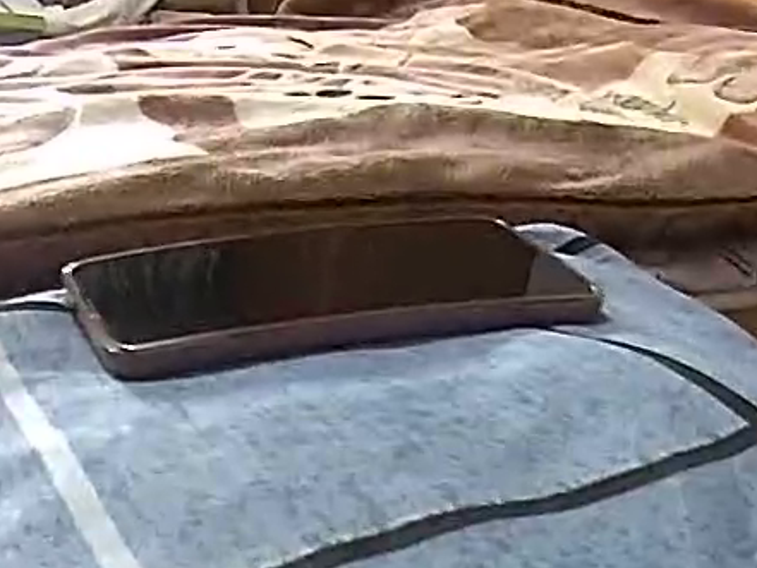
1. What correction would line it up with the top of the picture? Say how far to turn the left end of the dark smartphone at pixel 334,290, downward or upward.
Turn it upward by 7°.
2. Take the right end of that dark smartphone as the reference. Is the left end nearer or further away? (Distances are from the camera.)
Nearer.
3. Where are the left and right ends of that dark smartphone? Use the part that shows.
73,335 and 599,270
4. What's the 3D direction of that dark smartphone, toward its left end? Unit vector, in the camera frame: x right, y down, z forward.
(-0.90, 0.11, -0.43)
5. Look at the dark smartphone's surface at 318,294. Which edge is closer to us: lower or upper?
The lower edge.
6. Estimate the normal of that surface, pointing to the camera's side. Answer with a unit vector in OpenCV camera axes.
(0.09, -0.91, -0.40)
